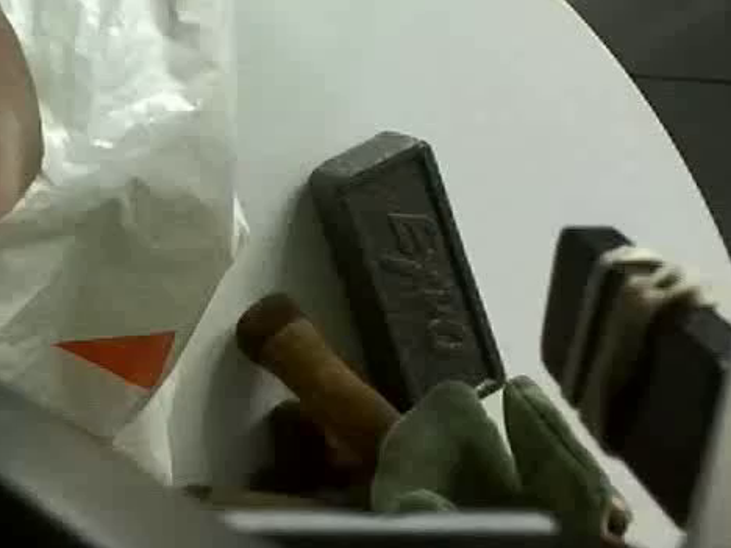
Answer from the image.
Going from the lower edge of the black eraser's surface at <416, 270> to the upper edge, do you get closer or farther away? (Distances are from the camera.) Closer.
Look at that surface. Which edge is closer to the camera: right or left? Left.
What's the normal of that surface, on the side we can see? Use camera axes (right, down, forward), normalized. x=0.51, y=0.17, z=-0.84
